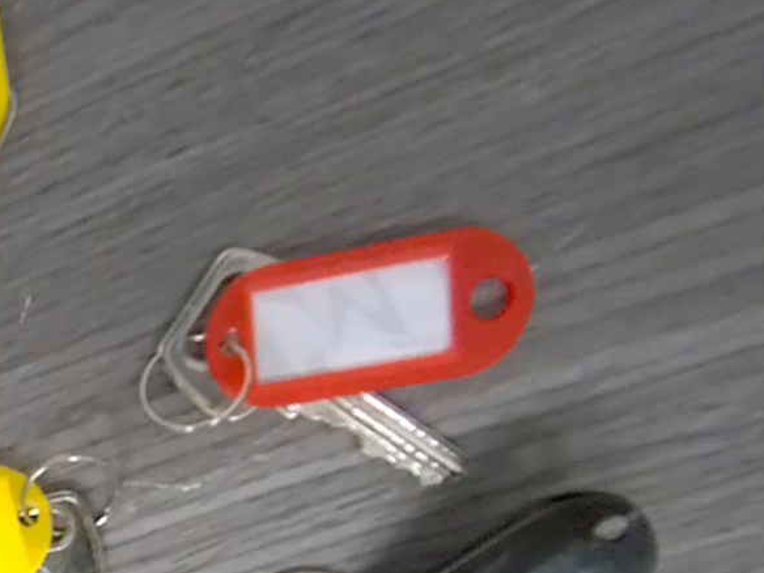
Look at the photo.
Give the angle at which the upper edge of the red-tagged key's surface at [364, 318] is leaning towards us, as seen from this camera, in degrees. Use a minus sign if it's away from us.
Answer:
-2
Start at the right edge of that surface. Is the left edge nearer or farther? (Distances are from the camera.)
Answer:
Nearer
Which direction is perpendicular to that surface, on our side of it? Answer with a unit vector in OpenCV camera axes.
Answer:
[0.30, -0.07, -0.95]
